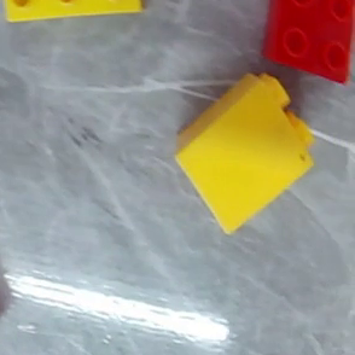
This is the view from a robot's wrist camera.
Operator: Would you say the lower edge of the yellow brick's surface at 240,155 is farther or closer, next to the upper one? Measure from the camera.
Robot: farther
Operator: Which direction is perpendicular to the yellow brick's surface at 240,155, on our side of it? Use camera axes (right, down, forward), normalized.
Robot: [-0.02, 0.25, -0.97]
